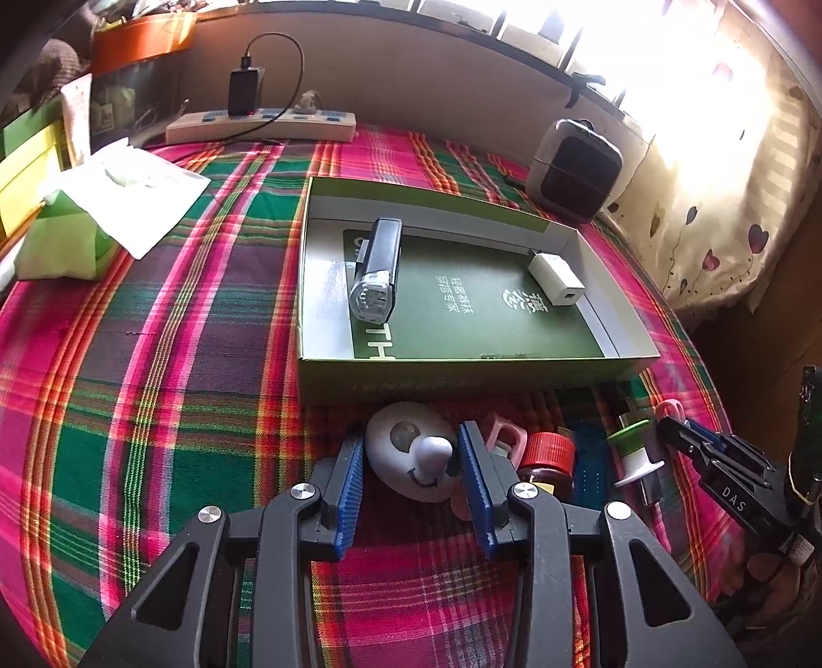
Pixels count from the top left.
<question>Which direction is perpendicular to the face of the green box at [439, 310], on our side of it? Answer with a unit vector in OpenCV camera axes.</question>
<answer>(0.28, -0.60, -0.75)</answer>
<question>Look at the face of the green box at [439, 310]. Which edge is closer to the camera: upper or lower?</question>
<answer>Lower.</answer>
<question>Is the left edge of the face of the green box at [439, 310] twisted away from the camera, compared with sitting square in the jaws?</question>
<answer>No.</answer>
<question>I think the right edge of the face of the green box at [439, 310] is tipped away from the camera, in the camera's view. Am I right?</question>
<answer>Yes.</answer>
